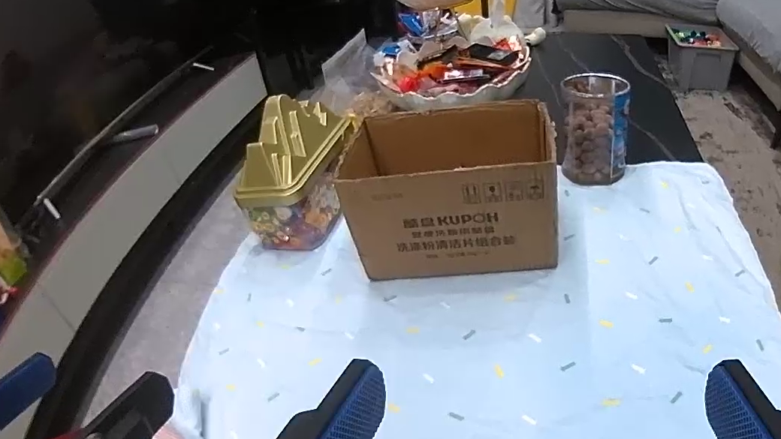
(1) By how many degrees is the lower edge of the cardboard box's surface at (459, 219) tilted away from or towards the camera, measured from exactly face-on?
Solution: Away by 40°.
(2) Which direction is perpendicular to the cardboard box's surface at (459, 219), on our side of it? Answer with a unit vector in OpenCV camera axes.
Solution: x=-0.18, y=0.65, z=-0.74
